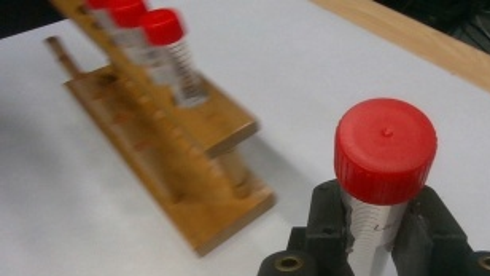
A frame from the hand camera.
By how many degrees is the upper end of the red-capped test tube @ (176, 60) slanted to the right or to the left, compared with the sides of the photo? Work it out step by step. Ends: upper (156, 9); lower (193, 105)
Result: Left by 21 deg
